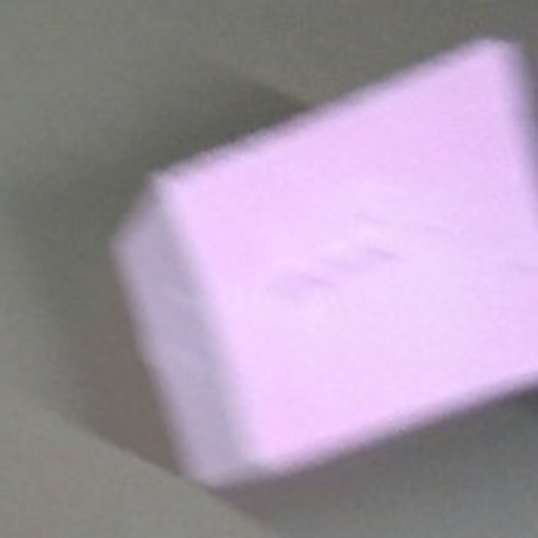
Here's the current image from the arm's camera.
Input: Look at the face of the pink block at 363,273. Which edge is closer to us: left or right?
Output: The left edge
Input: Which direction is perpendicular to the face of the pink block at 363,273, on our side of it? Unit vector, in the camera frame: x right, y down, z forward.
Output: (0.21, -0.17, -0.96)
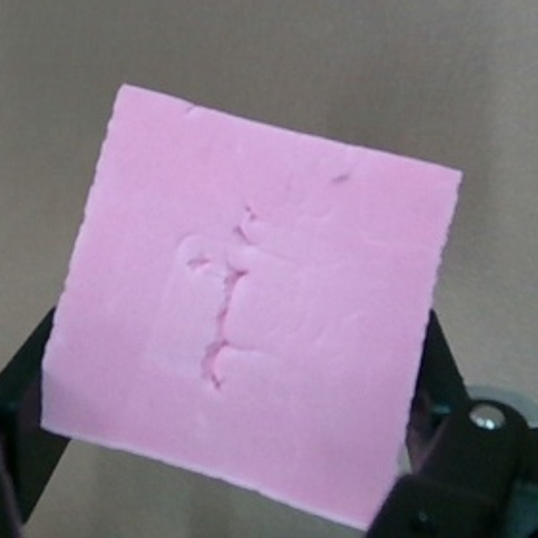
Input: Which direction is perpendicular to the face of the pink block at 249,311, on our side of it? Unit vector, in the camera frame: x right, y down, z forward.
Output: (-0.13, 0.03, -0.99)
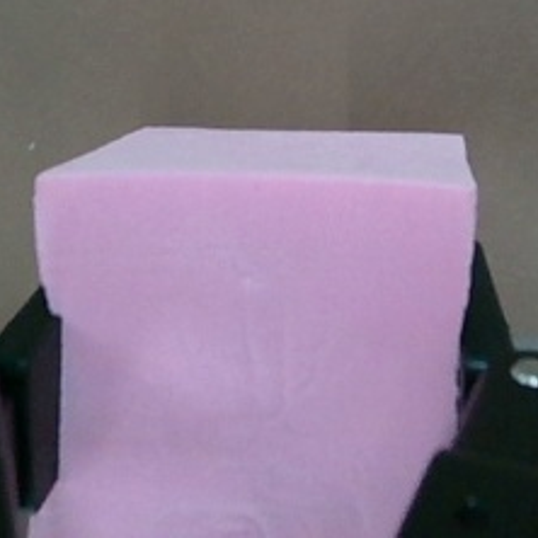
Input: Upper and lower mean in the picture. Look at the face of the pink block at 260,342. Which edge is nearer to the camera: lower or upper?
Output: The upper edge
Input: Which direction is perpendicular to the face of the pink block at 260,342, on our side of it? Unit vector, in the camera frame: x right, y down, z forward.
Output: (-0.13, 0.36, -0.92)
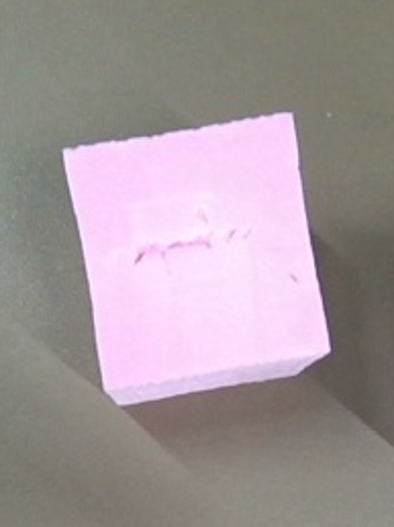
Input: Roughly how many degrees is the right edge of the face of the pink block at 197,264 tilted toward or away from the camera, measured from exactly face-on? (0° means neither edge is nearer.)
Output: Away from the camera by 2°
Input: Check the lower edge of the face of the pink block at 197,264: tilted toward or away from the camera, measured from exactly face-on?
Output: Toward the camera
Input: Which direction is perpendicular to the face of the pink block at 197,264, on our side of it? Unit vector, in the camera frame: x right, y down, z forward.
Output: (0.04, -0.21, -0.98)
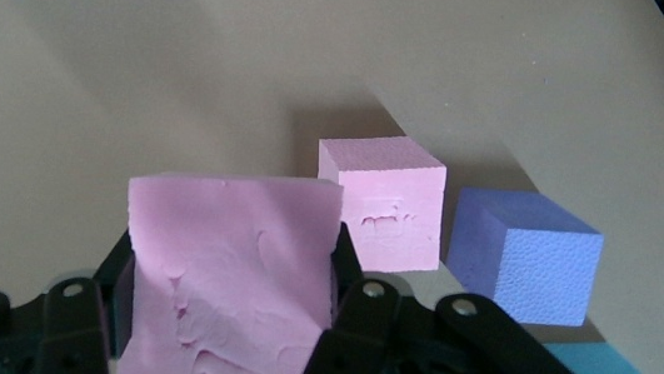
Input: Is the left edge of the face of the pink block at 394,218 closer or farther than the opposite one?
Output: Closer
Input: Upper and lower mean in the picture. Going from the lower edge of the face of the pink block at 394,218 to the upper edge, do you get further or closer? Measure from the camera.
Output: Closer
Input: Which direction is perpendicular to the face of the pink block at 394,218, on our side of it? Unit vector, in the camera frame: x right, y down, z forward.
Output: (0.19, 0.38, -0.91)
